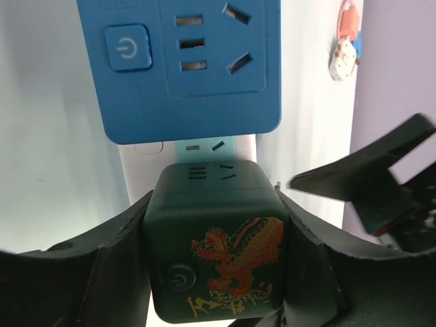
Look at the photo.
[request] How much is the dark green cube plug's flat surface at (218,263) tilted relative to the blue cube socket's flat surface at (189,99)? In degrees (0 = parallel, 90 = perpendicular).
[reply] 4°
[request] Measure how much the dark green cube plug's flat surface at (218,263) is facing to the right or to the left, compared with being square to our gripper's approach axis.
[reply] 4° to the right
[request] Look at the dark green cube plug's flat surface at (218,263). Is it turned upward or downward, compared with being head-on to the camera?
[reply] Downward
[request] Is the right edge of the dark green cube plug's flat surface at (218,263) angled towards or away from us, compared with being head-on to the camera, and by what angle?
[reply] 4° away from us
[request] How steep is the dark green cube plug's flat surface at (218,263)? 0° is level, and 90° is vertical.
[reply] 48°
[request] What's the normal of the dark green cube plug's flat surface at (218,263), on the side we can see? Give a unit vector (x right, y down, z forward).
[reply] x=0.05, y=0.28, z=-0.96
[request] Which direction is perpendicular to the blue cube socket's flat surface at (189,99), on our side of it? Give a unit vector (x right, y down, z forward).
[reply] x=0.02, y=0.33, z=-0.94
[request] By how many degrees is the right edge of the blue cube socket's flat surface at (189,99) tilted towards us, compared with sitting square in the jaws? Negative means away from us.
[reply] -2
